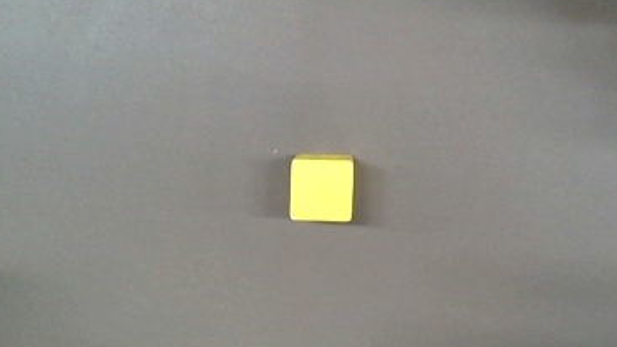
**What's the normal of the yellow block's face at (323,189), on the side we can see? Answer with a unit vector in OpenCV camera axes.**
x=-0.04, y=0.09, z=-1.00

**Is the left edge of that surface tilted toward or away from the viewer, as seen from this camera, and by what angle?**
1 degree away

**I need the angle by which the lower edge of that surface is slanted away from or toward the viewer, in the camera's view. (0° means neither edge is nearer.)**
6 degrees away

